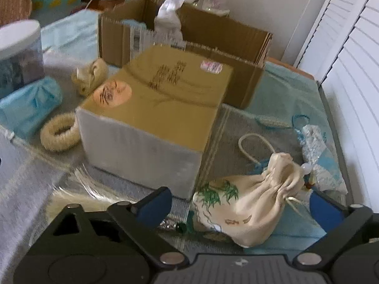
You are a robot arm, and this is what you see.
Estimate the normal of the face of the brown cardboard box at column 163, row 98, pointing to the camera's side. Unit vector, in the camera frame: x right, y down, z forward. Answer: x=0.17, y=-0.67, z=-0.73
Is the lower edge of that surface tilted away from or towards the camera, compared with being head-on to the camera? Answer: towards
